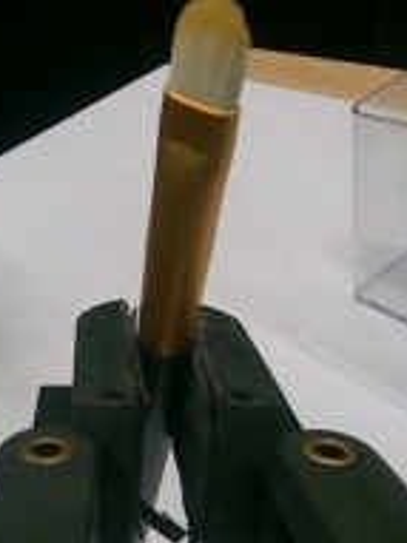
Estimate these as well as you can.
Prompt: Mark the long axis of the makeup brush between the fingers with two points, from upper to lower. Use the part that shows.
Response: (x=223, y=0) and (x=161, y=355)

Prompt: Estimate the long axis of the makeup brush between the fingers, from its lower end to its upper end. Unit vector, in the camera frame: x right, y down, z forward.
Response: x=0.17, y=-0.87, z=-0.46

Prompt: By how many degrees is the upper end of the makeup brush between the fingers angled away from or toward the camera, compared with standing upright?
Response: away from the camera by 8°

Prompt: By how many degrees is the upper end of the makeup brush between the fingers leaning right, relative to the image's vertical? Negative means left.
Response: 10

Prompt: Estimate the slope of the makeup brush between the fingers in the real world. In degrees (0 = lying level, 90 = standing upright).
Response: 69°

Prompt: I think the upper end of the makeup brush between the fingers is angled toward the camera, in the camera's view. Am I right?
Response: yes

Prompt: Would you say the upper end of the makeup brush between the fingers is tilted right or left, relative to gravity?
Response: right

